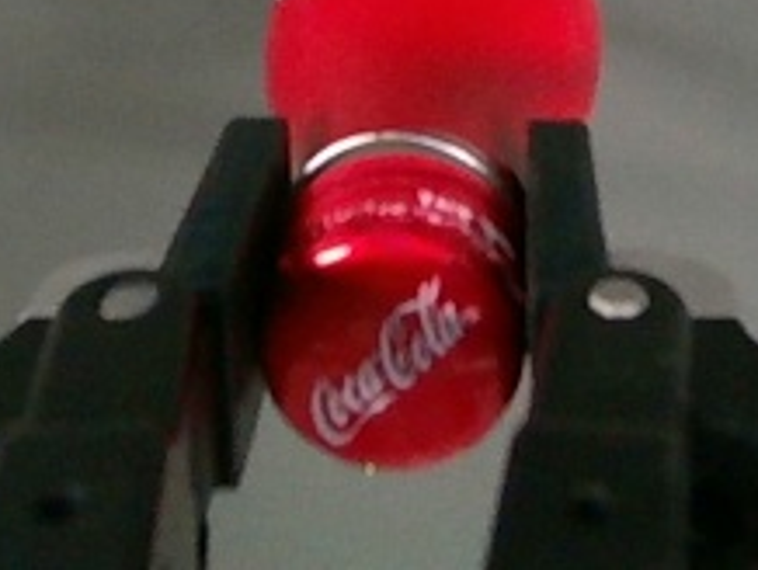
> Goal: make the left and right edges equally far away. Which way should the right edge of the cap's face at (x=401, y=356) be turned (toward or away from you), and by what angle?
turn it away from me by 2°
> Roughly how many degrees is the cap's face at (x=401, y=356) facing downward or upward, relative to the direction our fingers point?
up by 4°
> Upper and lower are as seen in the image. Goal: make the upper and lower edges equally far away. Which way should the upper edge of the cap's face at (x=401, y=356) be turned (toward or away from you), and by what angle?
turn it away from me by 28°
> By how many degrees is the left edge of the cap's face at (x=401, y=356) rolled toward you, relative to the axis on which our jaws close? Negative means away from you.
1
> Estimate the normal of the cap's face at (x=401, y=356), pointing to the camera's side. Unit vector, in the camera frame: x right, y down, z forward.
[-0.05, 0.43, -0.90]
